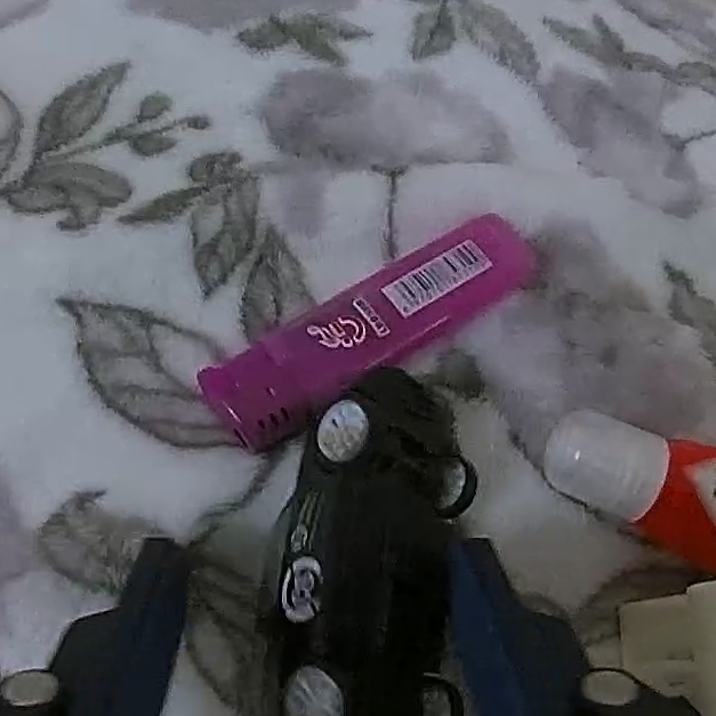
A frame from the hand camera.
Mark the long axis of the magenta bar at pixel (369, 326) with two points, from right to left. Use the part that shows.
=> (521, 233) and (218, 420)
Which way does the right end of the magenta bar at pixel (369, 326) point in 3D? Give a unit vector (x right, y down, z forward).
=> [0.79, -0.50, 0.36]
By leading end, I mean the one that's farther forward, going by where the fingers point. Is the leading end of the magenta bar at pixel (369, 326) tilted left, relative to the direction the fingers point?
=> no
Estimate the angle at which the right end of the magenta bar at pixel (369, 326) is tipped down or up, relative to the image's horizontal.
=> up by 32°
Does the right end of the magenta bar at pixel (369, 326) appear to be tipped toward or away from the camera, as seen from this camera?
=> away from the camera
